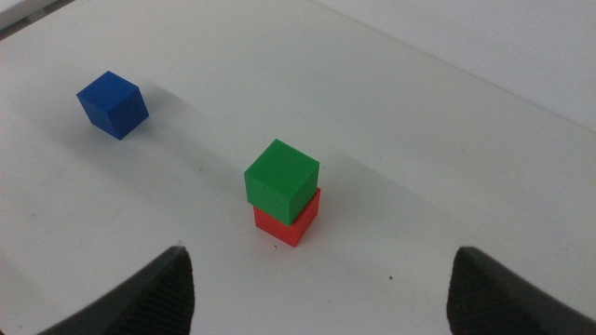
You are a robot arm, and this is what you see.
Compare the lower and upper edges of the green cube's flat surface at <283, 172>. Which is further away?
upper
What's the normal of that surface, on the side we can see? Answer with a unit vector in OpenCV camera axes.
(0.05, -0.52, -0.85)
